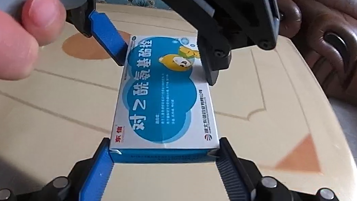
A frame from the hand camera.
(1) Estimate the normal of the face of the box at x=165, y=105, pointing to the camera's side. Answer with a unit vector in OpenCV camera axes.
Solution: (0.07, -0.63, -0.77)
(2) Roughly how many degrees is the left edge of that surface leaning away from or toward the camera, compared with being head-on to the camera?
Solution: toward the camera by 1°
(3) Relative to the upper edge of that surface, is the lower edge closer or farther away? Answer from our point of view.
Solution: closer
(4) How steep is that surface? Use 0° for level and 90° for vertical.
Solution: 11°
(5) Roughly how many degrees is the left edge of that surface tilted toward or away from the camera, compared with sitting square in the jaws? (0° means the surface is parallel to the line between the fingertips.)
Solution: toward the camera by 1°
